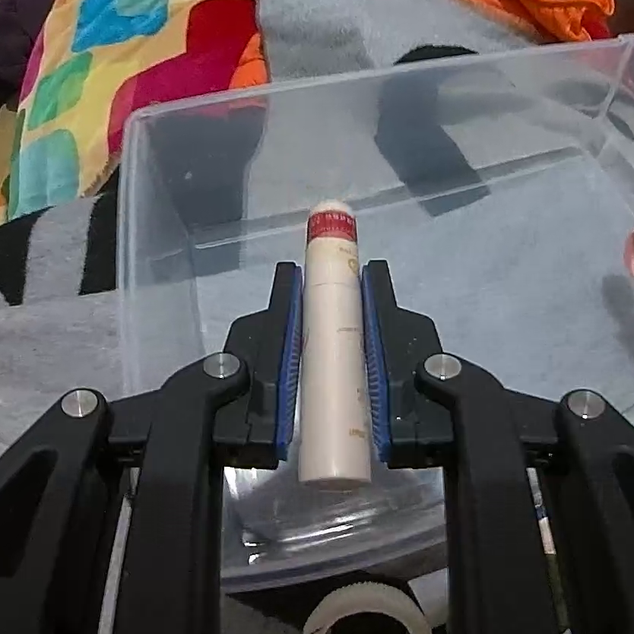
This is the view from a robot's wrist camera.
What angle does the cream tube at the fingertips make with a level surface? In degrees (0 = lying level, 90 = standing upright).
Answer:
11 degrees
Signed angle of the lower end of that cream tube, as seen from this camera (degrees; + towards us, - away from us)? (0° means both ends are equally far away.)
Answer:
34
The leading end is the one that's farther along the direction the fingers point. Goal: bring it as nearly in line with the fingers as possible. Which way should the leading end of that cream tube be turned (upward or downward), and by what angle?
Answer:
Turn it downward by 21 degrees
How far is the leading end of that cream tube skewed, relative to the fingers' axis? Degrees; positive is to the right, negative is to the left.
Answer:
-1
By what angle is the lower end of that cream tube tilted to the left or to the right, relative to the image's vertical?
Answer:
To the right by 2 degrees
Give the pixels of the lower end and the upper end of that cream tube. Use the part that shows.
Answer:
(337, 489) and (328, 201)
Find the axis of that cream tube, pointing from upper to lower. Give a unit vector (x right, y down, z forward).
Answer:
[0.00, 0.82, -0.57]
